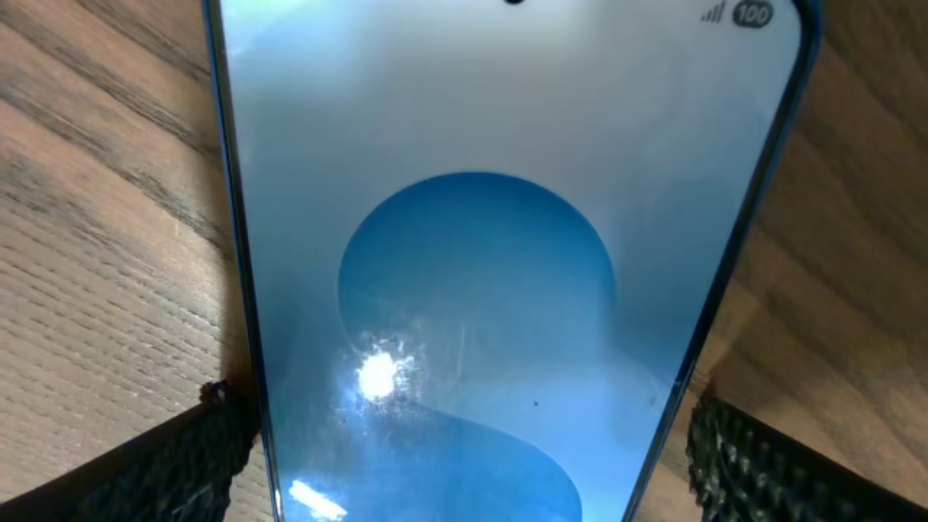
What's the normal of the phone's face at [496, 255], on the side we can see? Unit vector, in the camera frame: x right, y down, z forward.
[-0.03, 0.45, -0.89]
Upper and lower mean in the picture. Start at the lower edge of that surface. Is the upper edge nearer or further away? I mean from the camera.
nearer
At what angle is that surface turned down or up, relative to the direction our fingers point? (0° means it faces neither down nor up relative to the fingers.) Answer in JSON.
{"direction": "down", "degrees": 1}
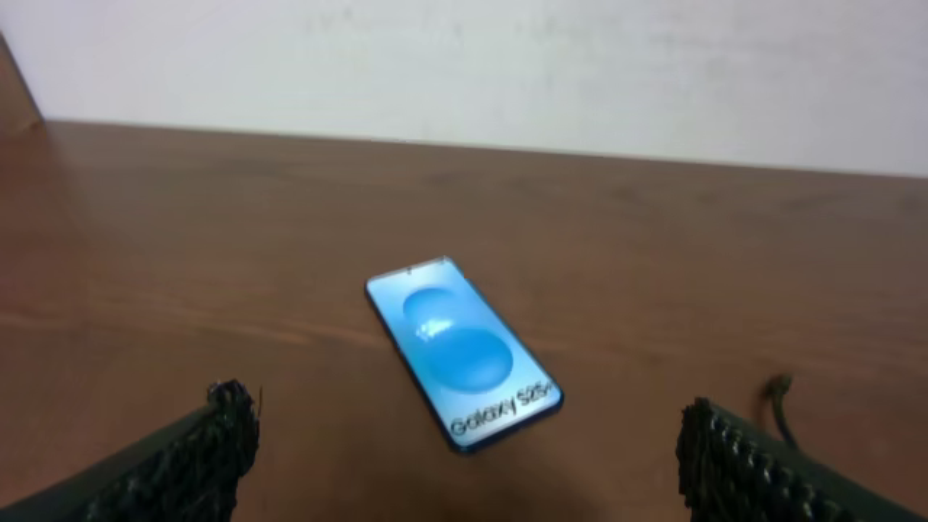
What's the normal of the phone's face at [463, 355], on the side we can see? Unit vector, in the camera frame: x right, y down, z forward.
[0.04, -0.80, -0.60]
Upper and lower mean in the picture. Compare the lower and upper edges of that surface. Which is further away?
the upper edge
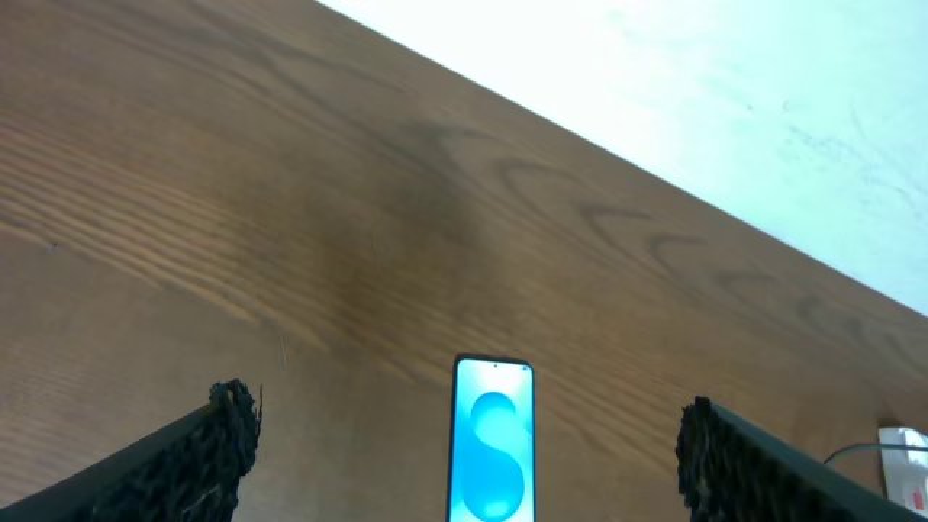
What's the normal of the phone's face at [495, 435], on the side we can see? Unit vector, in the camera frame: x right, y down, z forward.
[0.31, -0.37, -0.88]
